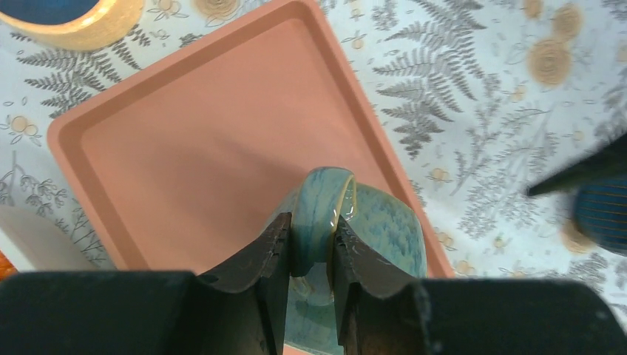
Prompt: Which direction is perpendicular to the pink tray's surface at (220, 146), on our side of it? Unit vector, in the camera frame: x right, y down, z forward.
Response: [0.10, 0.04, -0.99]

